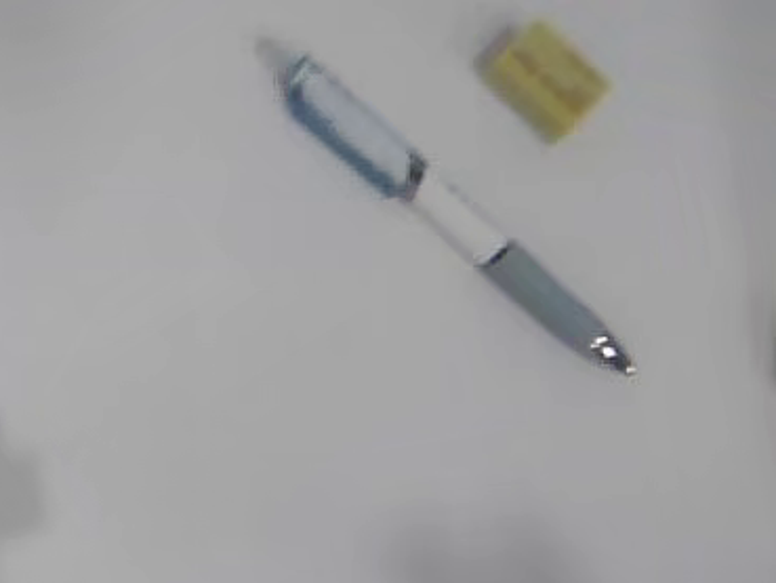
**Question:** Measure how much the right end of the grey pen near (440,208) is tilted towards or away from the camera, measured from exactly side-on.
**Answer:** Away by 5°.

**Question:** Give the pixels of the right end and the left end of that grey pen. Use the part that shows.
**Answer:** (633,373) and (256,47)

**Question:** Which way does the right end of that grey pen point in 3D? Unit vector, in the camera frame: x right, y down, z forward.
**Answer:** (0.74, 0.66, 0.11)

